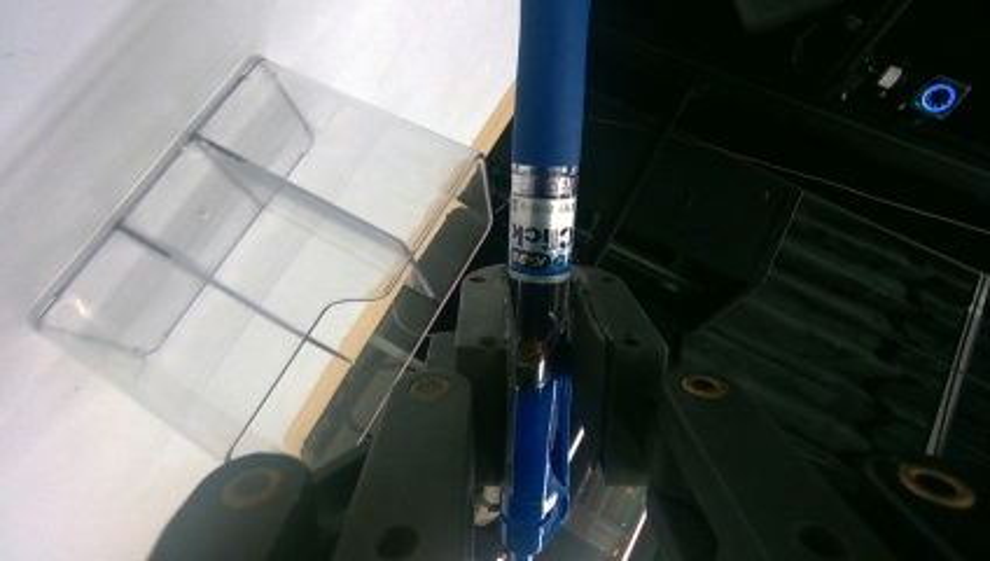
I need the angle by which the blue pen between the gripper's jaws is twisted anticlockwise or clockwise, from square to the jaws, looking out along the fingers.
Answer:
0 degrees
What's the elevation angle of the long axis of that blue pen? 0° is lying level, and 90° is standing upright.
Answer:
24 degrees
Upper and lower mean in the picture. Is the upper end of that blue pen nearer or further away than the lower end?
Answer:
nearer
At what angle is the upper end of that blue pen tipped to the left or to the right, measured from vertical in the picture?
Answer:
1 degree right
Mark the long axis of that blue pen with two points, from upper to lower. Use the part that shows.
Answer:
x=549, y=0 and x=538, y=559
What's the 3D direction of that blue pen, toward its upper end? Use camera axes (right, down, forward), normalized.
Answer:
(0.00, -0.98, -0.20)
